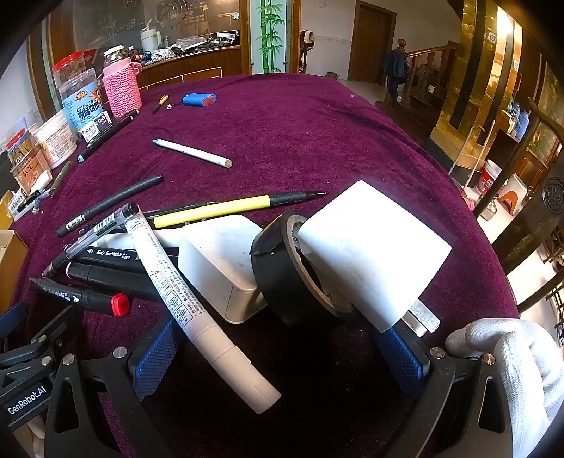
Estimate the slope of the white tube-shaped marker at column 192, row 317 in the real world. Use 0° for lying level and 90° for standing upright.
4 degrees

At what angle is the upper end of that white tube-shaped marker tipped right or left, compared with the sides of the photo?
left by 37 degrees

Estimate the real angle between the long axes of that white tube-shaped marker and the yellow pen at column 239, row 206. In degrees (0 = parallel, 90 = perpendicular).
62 degrees

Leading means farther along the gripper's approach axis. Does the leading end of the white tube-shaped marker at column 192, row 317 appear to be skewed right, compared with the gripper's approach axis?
no

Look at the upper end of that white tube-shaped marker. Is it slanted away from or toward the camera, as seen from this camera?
away from the camera

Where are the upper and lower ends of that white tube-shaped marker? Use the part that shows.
column 131, row 216 and column 272, row 405

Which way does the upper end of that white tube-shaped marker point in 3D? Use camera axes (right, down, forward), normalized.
(-0.70, -0.60, 0.38)

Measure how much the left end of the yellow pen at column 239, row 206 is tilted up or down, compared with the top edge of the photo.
down by 10 degrees

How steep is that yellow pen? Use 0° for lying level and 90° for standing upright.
4 degrees

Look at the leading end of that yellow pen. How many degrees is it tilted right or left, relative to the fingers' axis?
right by 75 degrees

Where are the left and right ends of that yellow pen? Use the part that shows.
column 153, row 223 and column 327, row 193

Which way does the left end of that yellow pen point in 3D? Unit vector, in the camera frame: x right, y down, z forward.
(-0.95, 0.17, -0.25)

